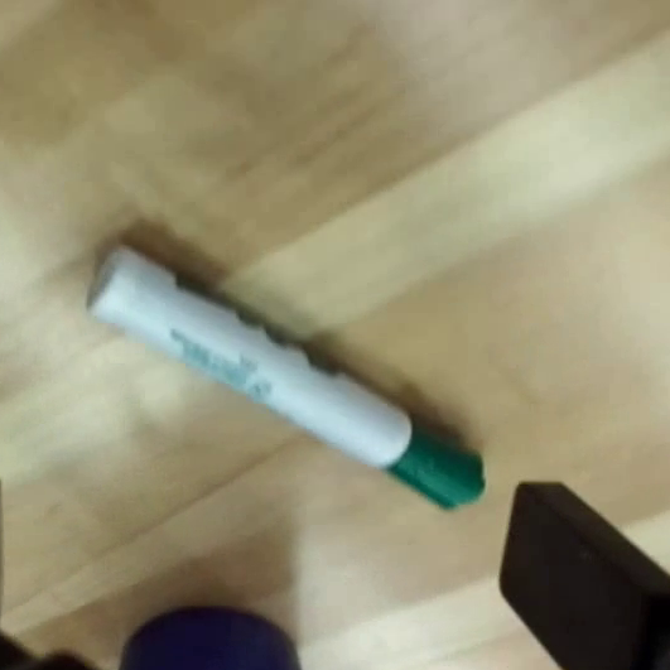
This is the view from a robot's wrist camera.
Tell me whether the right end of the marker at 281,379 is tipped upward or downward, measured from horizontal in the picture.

Down

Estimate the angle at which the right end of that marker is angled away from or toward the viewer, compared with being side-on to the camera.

26° away

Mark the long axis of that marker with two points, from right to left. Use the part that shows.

482,493 and 95,273

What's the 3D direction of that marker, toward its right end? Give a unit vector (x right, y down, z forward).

x=0.76, y=0.48, z=0.44

